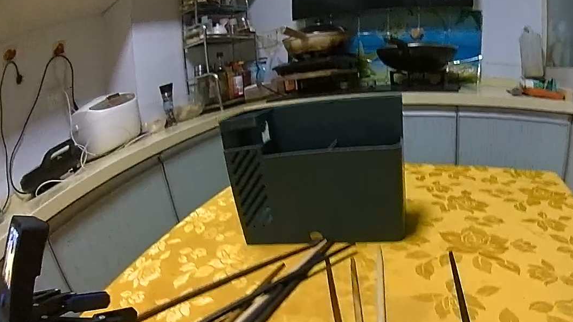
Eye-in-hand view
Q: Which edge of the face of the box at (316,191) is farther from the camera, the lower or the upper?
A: lower
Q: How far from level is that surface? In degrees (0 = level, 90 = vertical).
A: 89°
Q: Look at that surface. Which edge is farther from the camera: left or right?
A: left
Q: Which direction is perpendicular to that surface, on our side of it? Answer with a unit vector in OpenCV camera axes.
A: x=-0.35, y=0.31, z=-0.88
